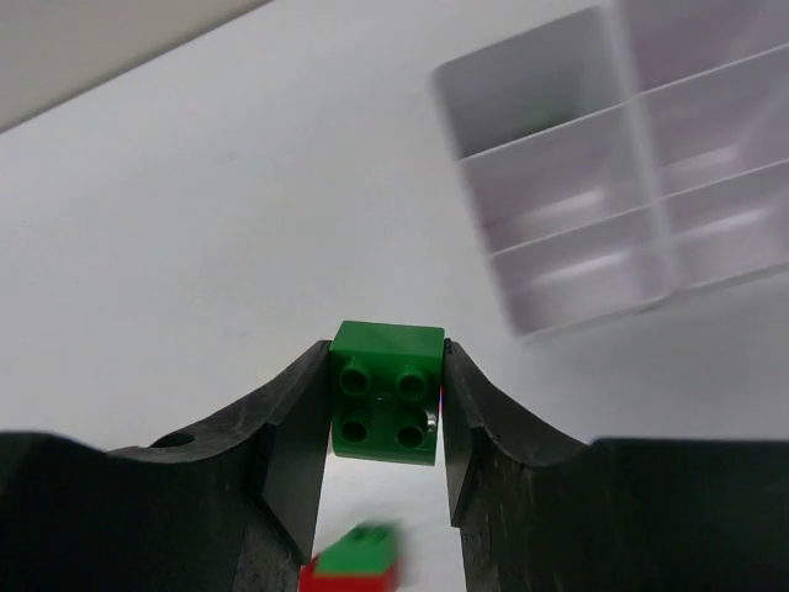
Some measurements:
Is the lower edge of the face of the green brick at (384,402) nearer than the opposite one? no
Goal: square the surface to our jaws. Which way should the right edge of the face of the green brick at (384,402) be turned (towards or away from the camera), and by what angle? turn it away from the camera by 5 deg
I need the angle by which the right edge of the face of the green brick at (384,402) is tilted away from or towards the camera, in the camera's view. towards the camera by 9 deg
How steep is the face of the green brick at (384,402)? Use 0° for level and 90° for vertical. 28 deg
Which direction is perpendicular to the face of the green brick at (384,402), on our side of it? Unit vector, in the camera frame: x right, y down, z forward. x=-0.12, y=0.27, z=-0.96
